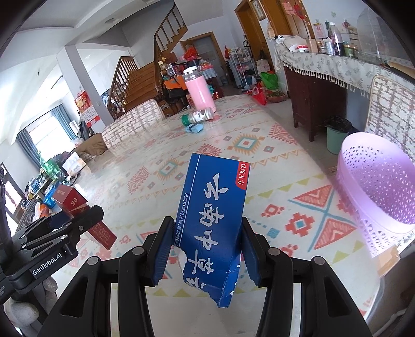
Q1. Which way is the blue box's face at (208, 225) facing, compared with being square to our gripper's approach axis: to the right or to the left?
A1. left

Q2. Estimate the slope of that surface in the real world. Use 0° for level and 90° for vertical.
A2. 31°

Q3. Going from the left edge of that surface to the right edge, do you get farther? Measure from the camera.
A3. no

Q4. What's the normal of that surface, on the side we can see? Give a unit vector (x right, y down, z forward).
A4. [-0.23, -0.33, -0.91]

